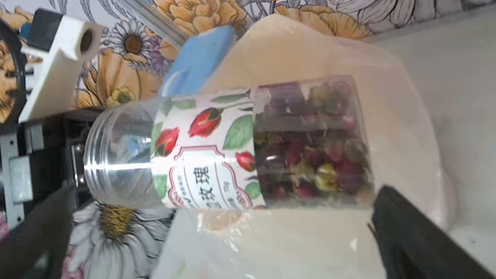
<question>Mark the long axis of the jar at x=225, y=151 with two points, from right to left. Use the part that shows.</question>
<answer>x=366, y=139 and x=83, y=162</answer>
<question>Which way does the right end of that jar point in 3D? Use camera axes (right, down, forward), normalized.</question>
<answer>(0.95, -0.09, -0.29)</answer>
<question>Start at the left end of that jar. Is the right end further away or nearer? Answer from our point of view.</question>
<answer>nearer</answer>
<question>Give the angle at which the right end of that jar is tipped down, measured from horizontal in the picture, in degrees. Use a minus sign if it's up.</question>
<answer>-5</answer>
